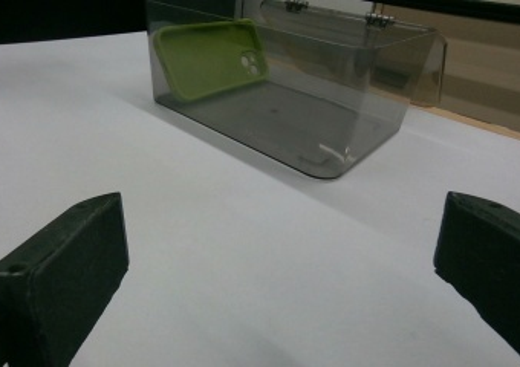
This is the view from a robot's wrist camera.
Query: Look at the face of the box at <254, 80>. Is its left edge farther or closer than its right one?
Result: Farther
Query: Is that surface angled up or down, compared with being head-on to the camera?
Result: Down
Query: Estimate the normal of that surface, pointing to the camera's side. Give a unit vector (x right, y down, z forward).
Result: [-0.63, 0.41, -0.66]
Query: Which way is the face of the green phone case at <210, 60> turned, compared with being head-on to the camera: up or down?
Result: Down
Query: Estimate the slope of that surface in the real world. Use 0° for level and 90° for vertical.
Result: 89 deg
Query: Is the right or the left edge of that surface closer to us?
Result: Right
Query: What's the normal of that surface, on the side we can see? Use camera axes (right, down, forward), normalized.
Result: [-0.64, 0.40, -0.65]
